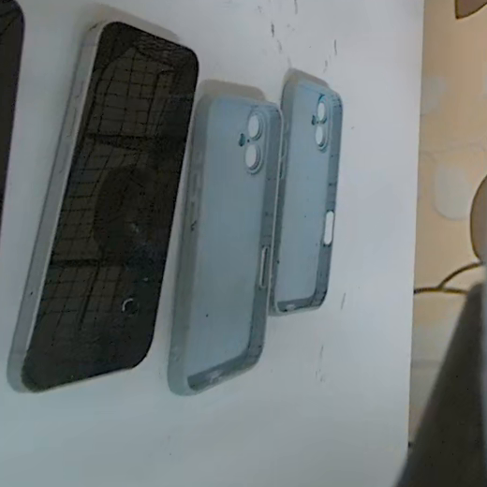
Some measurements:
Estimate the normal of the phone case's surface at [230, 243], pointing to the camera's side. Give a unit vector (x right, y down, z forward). [0.85, 0.03, -0.52]
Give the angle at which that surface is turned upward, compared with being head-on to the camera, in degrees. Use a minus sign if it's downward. -3
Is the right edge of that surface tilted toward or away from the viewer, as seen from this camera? Away from the viewer.
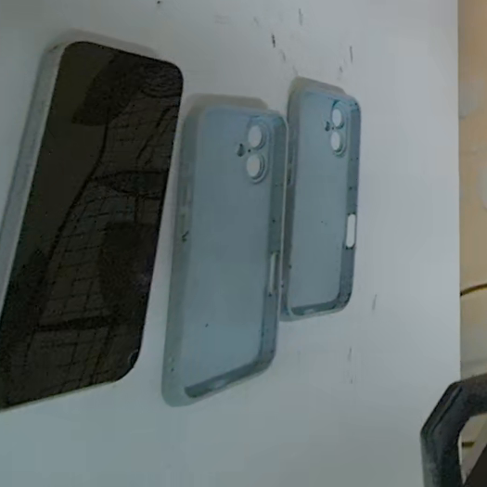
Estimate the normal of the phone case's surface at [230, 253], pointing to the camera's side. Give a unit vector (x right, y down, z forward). [0.81, -0.08, -0.59]
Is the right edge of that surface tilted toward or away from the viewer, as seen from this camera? Away from the viewer.
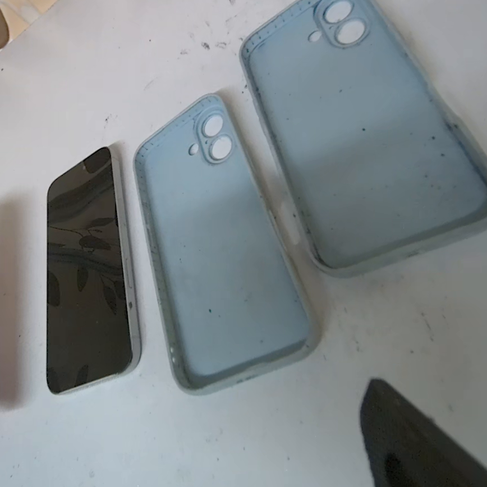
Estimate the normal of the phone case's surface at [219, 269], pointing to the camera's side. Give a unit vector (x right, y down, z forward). [-0.40, -0.27, -0.88]
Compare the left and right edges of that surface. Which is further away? The left edge.
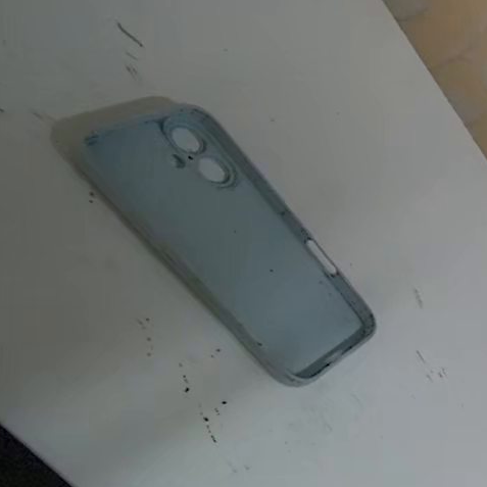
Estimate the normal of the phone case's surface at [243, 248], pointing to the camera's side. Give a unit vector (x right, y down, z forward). [0.50, -0.44, -0.75]
